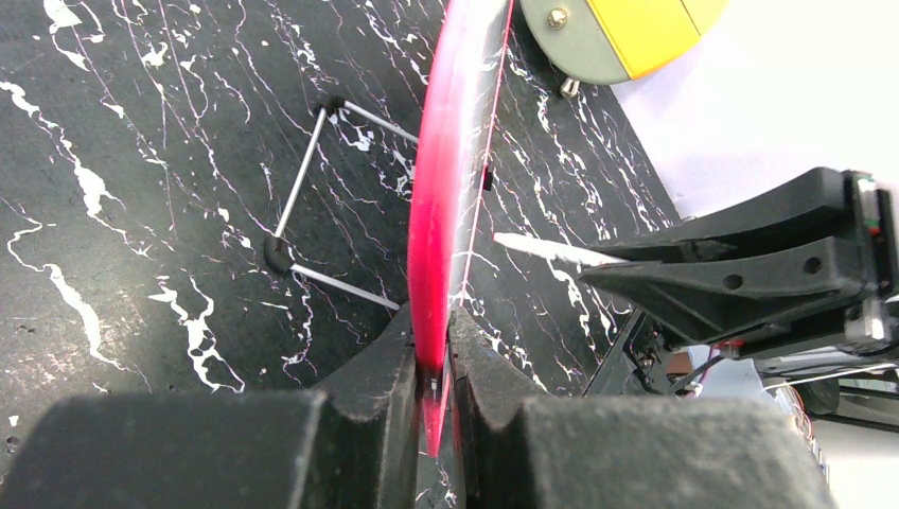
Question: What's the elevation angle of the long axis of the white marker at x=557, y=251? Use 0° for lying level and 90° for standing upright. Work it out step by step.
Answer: Ends: left x=493, y=238; right x=625, y=265
Axis, right to left (right, down, forward): x=-0.97, y=-0.21, z=0.08
Up: x=0.64, y=-0.29, z=-0.71
Result: 39 degrees

